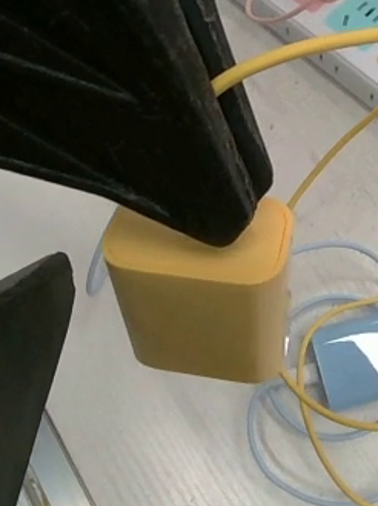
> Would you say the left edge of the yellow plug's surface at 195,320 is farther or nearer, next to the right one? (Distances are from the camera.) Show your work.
Normal (right, down, forward): [-0.28, 0.72, -0.63]
Result: farther
